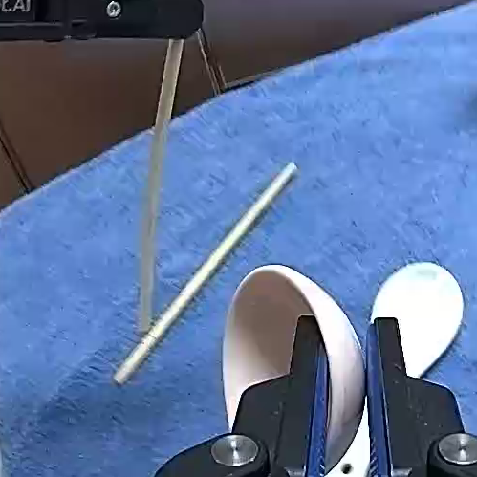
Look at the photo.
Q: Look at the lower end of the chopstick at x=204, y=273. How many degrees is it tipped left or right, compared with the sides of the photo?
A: 39 deg left
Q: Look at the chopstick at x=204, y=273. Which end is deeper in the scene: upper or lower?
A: the upper end
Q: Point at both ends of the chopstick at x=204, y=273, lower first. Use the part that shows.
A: x=115, y=383 and x=295, y=163
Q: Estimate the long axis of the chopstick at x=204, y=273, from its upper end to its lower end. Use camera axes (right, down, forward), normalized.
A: (-0.55, 0.67, -0.49)
